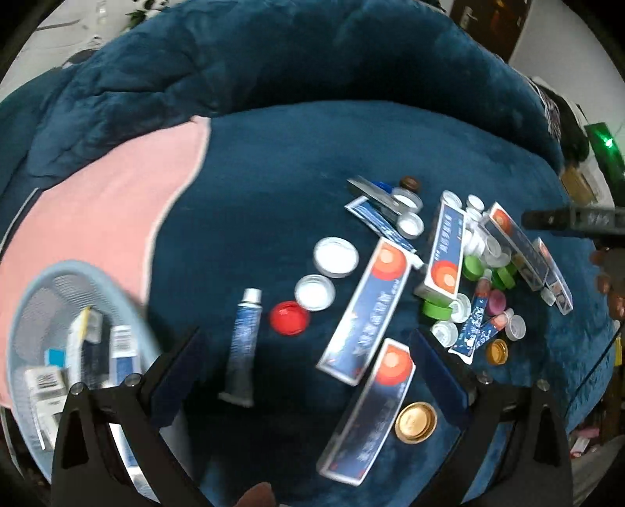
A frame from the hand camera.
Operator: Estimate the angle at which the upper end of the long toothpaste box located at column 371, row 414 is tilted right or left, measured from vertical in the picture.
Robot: Right by 29 degrees.
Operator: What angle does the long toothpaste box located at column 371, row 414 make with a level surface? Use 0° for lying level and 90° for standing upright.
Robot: 0 degrees.
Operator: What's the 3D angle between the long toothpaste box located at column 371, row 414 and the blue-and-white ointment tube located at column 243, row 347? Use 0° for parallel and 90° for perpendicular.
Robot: 25 degrees.
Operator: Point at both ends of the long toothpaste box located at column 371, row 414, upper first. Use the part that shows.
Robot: column 405, row 343 and column 330, row 480
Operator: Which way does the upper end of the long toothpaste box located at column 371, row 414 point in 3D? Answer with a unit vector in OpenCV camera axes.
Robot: x=0.49, y=-0.74, z=0.47
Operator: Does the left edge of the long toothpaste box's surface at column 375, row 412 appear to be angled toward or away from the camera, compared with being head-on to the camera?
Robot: Toward the camera.
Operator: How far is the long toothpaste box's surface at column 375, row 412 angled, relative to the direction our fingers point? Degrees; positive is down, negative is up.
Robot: -44
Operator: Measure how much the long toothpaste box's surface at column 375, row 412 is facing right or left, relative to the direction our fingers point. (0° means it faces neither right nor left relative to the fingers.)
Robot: Right by 6 degrees.
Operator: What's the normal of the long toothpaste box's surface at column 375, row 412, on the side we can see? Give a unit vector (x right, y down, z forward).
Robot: x=0.10, y=-0.50, z=-0.86
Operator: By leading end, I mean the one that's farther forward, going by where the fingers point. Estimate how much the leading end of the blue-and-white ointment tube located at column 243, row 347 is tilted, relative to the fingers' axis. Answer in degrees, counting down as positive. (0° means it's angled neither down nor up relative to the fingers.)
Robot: -47
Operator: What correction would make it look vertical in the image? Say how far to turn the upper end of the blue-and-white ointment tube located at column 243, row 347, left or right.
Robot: Turn it left by 8 degrees.
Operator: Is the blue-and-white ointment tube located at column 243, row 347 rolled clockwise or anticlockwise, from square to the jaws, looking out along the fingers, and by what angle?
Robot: Clockwise by 6 degrees.
